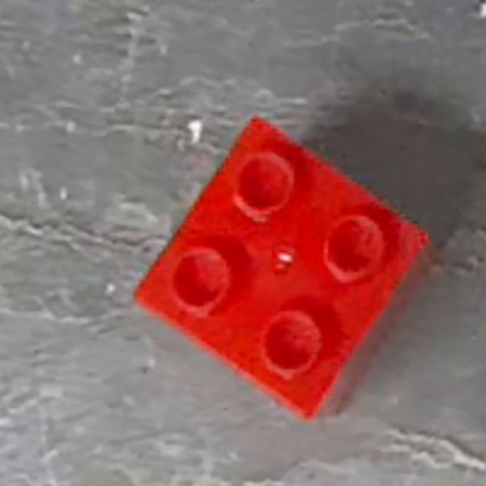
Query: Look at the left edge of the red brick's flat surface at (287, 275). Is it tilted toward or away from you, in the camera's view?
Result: Away
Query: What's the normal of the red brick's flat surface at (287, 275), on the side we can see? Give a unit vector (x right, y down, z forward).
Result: x=-0.20, y=-0.14, z=-0.97
